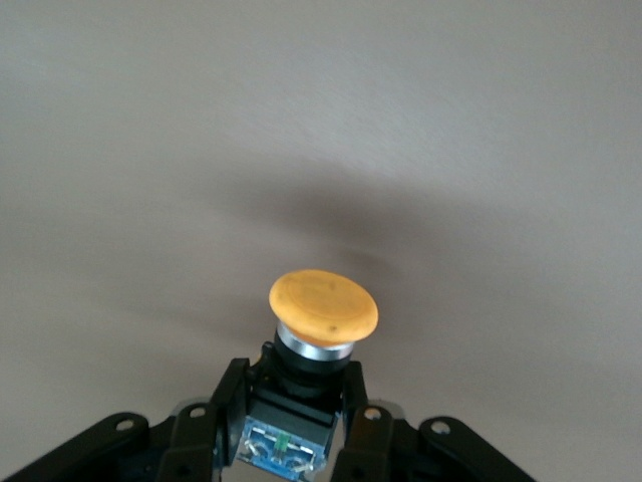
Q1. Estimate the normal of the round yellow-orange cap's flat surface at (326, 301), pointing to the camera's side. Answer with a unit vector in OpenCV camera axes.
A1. (0.20, -0.86, -0.48)

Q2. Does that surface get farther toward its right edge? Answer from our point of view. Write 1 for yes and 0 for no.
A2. 1

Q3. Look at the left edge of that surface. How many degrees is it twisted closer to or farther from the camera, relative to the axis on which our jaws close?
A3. 12 degrees closer

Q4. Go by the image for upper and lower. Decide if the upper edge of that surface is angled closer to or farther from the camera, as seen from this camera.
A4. farther

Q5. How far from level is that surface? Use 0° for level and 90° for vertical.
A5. 74 degrees

